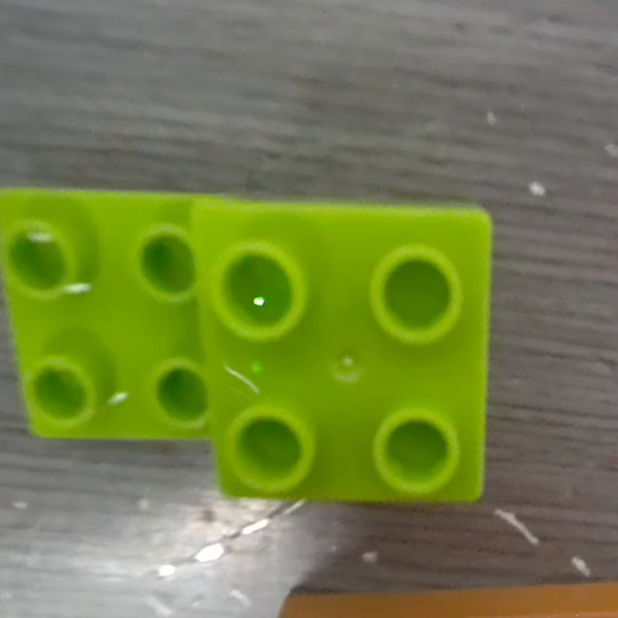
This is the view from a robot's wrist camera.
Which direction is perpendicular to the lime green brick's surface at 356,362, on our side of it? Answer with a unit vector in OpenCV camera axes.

(-0.27, 0.15, -0.95)

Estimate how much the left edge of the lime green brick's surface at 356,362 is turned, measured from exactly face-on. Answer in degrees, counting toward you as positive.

-12

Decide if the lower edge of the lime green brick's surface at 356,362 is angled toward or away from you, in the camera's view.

Away.

